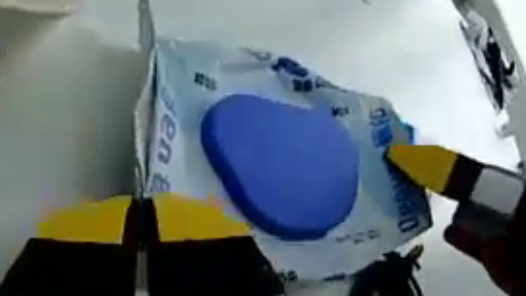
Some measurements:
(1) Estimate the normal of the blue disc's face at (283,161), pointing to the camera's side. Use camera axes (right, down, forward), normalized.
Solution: x=0.52, y=-0.32, z=-0.79
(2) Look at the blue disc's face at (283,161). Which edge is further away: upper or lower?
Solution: The upper edge
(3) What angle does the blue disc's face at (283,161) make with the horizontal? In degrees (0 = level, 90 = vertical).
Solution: 16 degrees
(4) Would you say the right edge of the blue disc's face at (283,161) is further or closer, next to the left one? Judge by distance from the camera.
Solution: Further
